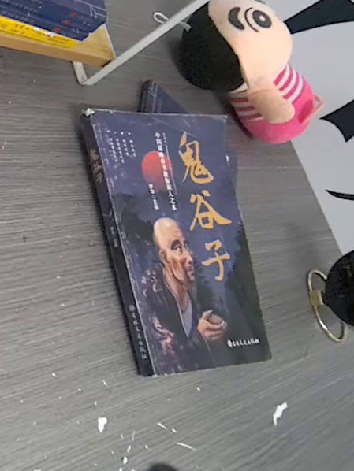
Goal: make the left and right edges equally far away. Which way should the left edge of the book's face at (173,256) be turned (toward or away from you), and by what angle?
Turn it 53 deg away from me.

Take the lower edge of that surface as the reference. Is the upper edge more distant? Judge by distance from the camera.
Yes.

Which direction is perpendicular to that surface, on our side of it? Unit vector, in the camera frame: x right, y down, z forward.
[0.77, -0.28, -0.58]

